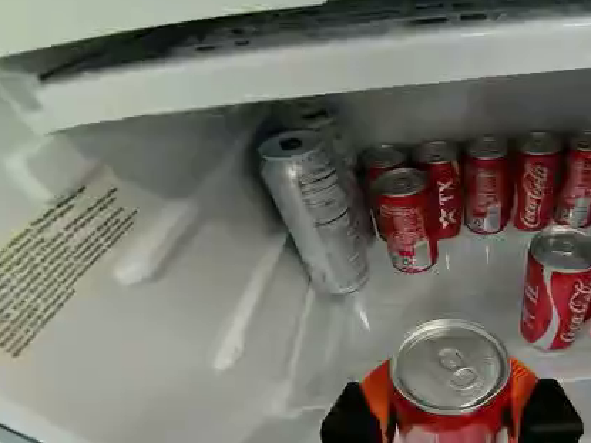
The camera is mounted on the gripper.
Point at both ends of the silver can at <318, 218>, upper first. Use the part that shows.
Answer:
<281, 133> and <349, 292>
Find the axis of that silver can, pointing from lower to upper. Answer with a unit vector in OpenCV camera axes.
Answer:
(-0.34, -0.82, -0.45)
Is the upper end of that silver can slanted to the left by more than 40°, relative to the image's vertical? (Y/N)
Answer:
N
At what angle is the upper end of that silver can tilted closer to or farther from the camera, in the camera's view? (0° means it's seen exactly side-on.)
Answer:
29° closer to the camera.
